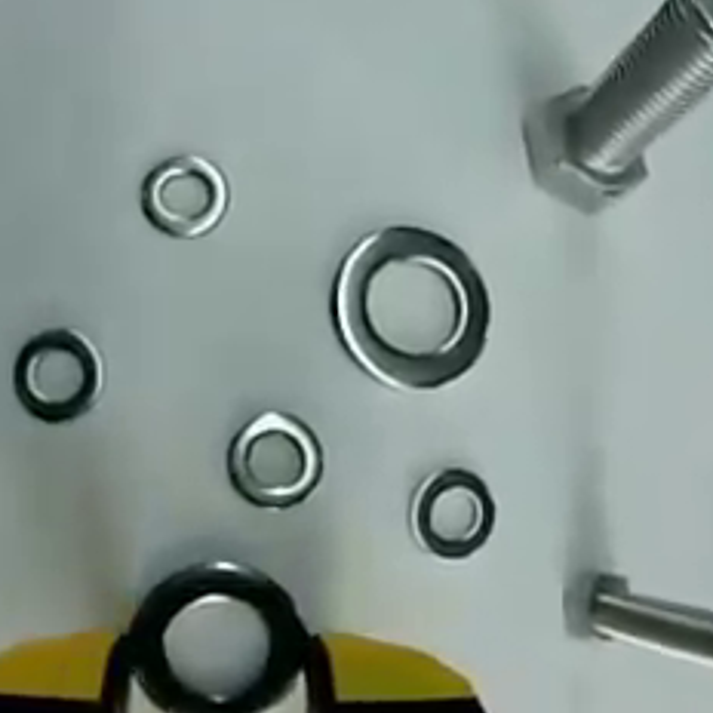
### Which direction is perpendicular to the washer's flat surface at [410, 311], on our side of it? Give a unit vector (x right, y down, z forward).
[0.23, -0.19, -0.96]

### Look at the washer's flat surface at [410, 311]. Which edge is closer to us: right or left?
Left.

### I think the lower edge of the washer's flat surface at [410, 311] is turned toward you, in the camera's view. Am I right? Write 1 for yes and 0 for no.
1

